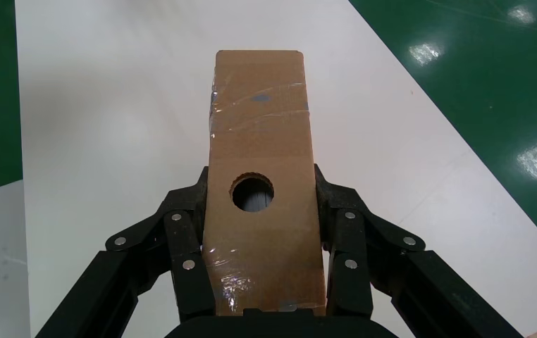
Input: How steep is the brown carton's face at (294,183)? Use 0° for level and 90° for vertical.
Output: 5°
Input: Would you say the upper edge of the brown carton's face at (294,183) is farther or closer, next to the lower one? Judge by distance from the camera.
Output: Farther
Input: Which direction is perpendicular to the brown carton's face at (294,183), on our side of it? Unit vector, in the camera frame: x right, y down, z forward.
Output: x=0.07, y=-0.42, z=-0.91
